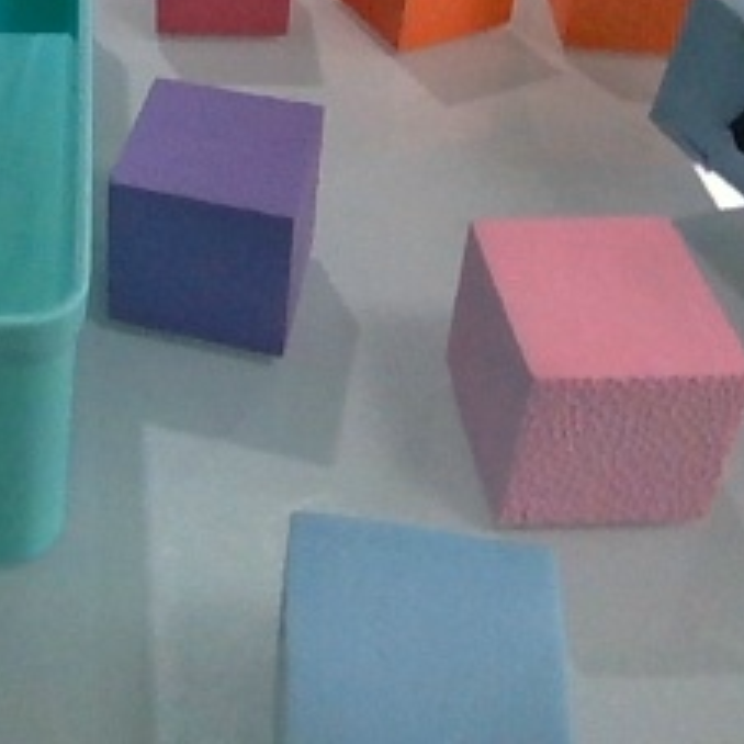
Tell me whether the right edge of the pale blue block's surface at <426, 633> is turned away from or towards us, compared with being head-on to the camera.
Away from us
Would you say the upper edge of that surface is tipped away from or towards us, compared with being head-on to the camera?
Away from us
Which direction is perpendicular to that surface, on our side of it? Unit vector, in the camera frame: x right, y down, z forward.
(0.12, -0.68, -0.73)
